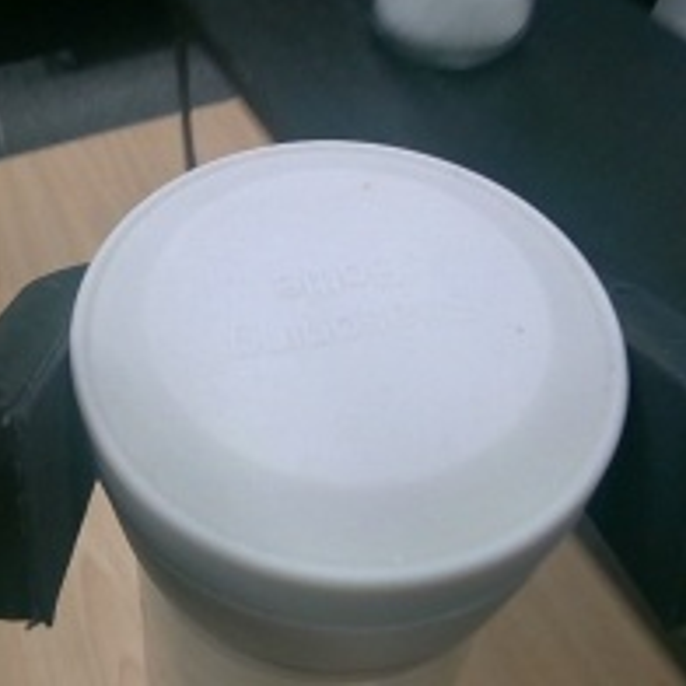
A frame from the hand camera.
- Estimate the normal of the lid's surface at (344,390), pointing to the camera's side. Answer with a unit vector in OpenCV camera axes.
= x=0.11, y=-0.58, z=-0.81
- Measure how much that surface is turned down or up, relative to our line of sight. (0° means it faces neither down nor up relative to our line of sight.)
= up by 32 degrees
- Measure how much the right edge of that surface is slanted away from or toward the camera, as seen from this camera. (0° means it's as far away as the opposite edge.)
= away by 8 degrees
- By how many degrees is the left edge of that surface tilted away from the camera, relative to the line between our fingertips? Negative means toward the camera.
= -1
